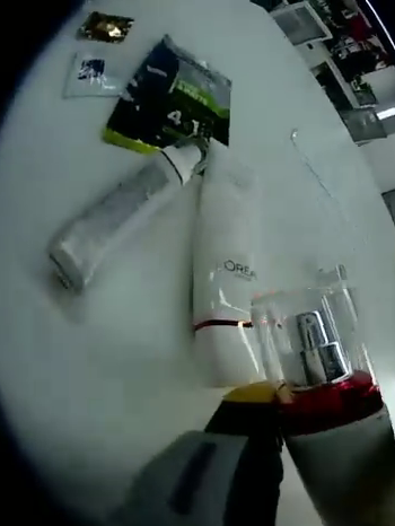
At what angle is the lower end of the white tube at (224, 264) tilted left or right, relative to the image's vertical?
2 degrees left

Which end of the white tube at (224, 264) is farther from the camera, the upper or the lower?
upper

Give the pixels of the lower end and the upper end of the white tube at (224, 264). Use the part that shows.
(230, 386) and (240, 143)

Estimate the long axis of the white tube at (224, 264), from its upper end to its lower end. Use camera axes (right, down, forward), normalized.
(-0.10, 0.85, -0.52)

